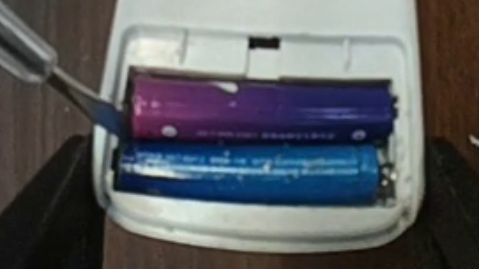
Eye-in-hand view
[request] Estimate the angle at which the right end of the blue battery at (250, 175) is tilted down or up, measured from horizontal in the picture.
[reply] 1° down
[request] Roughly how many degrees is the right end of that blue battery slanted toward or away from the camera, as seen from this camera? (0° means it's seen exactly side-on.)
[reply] 1° toward
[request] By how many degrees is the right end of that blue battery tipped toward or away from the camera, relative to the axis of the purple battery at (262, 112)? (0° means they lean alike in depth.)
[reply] 0°
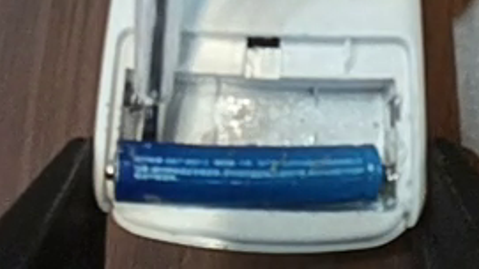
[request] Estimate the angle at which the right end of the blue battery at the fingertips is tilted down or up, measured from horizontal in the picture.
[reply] 1° down
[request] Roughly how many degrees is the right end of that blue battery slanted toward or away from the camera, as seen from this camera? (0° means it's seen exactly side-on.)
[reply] 6° away
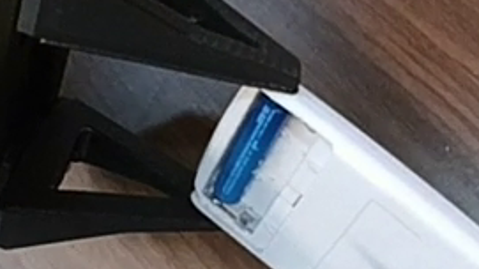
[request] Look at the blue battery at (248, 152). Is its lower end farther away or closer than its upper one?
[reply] farther away
